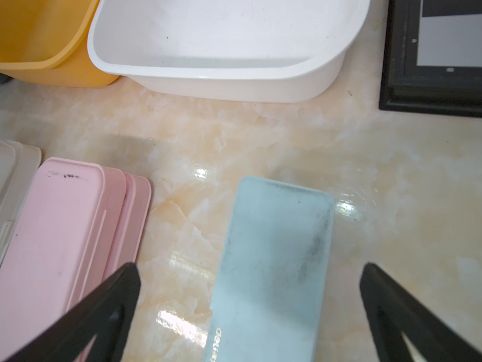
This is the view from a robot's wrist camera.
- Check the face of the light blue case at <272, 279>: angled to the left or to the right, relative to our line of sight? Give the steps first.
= Normal (right, down, forward): x=-0.35, y=-0.17, z=-0.92
Result: Left.
